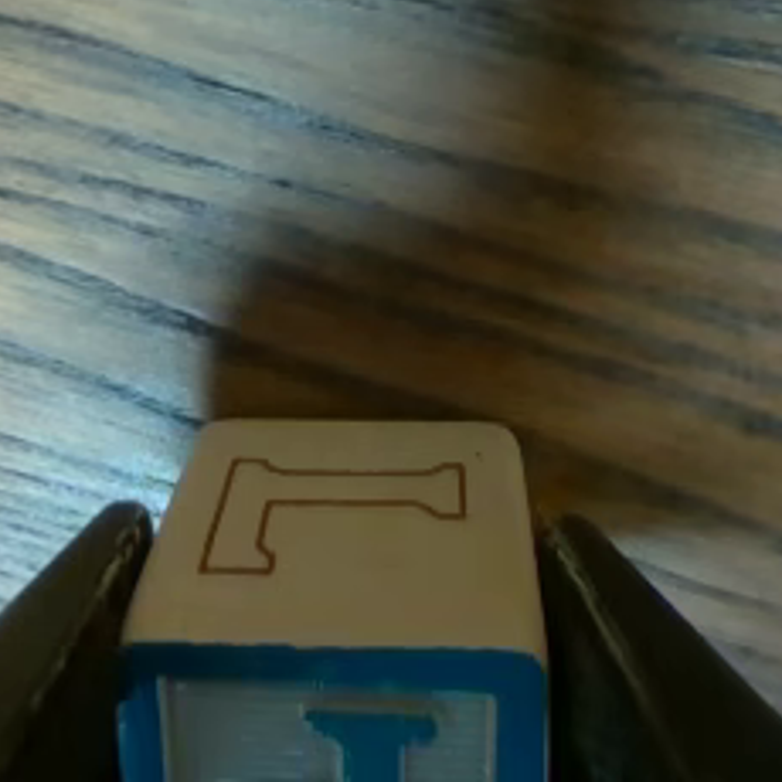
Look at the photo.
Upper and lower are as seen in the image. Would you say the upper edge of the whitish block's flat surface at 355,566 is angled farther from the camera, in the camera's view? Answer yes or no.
Yes
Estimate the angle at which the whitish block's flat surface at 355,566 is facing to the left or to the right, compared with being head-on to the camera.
0°
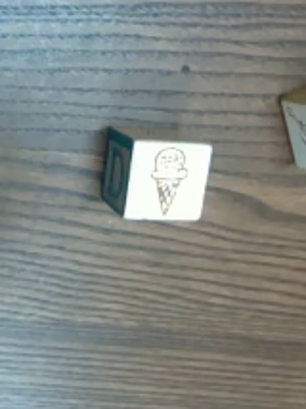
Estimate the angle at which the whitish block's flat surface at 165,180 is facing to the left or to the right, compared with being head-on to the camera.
Right by 23°
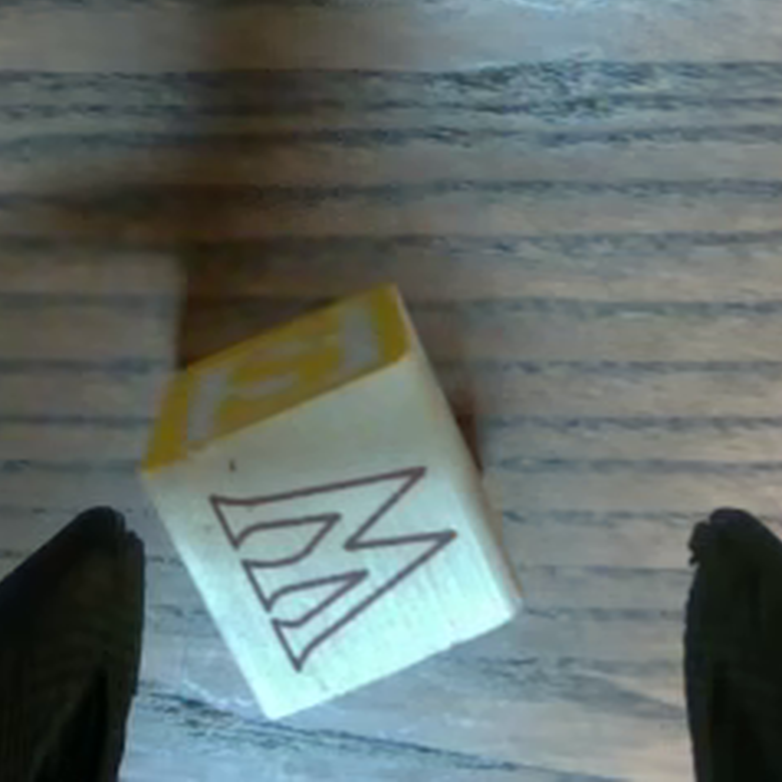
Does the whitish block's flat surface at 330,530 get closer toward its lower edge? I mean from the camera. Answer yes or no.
No
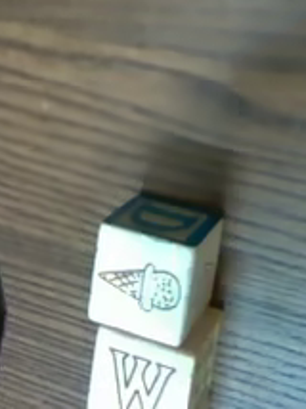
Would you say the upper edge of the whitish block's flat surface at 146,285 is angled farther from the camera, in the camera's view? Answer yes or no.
No
